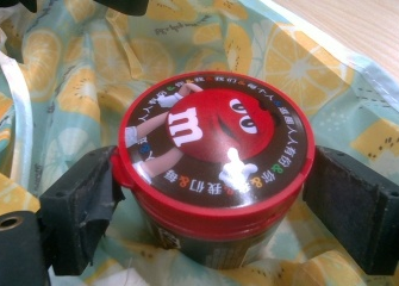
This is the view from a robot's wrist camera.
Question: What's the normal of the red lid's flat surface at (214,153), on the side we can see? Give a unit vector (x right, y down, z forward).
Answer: x=0.03, y=-0.60, z=-0.80

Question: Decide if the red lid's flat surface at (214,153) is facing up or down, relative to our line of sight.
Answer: up

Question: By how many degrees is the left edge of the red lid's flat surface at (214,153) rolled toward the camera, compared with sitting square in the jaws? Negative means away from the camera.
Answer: 0

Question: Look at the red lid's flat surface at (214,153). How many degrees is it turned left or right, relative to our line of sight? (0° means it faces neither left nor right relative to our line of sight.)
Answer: 6 degrees right

